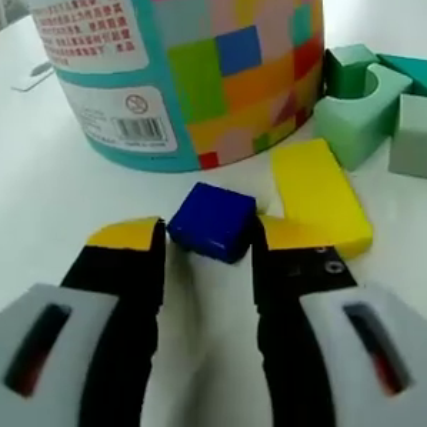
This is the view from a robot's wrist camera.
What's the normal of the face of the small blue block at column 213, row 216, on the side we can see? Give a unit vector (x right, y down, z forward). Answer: [-0.14, -0.51, -0.85]
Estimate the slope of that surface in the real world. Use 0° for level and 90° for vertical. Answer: 4 degrees
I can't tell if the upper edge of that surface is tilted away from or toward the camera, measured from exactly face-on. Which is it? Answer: away
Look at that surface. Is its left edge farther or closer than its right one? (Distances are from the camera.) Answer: farther
